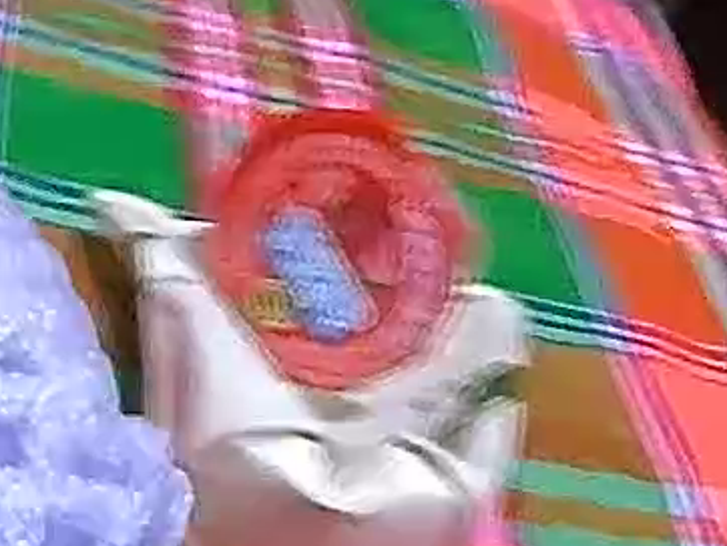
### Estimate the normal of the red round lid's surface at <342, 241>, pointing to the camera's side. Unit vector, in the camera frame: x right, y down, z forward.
x=-0.41, y=0.06, z=-0.91

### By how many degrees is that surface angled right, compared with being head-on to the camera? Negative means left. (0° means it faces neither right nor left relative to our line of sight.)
-25

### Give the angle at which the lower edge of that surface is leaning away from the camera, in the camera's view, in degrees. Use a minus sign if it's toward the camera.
3

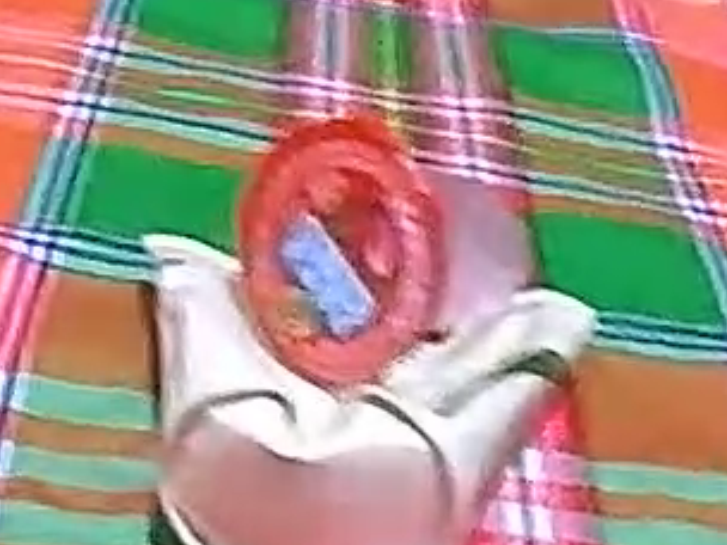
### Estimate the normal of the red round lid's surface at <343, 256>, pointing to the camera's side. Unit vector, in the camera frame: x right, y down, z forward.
x=-0.61, y=-0.01, z=-0.79

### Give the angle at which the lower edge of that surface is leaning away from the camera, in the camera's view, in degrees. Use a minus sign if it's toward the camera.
-1

